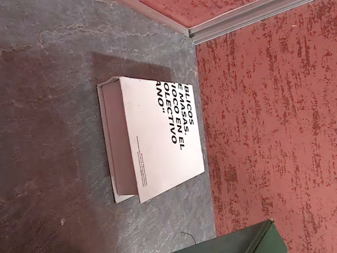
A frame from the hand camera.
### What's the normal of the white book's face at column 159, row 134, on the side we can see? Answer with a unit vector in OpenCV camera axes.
x=0.86, y=-0.16, z=-0.48

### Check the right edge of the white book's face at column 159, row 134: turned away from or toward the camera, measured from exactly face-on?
away

